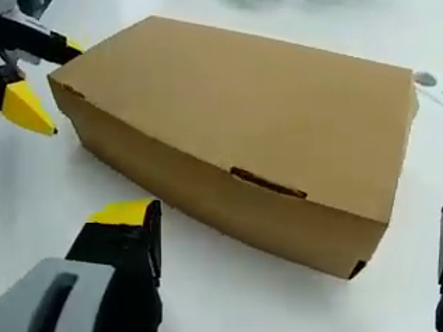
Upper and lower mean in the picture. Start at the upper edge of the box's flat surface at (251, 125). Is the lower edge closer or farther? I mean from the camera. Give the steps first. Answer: Normal (right, down, forward): (-0.12, -0.66, -0.74)
Result: Closer.
